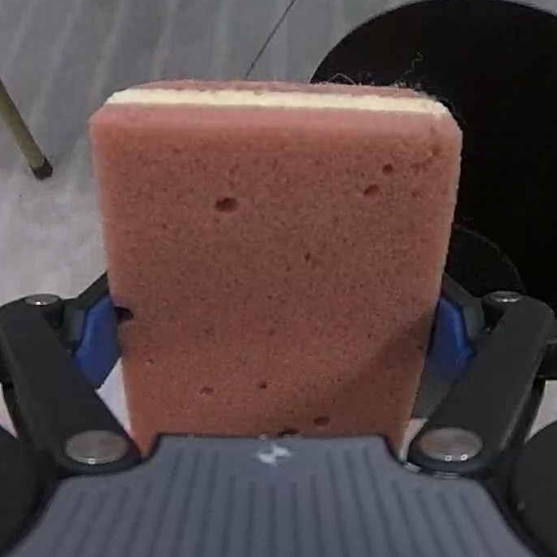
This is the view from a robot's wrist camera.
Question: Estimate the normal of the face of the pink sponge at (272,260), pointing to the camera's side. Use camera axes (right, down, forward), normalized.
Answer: x=0.00, y=0.54, z=-0.84

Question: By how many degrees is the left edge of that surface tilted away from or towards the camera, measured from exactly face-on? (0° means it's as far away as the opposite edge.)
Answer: 1° away from the camera

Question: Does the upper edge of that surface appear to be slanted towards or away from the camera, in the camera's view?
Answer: towards the camera

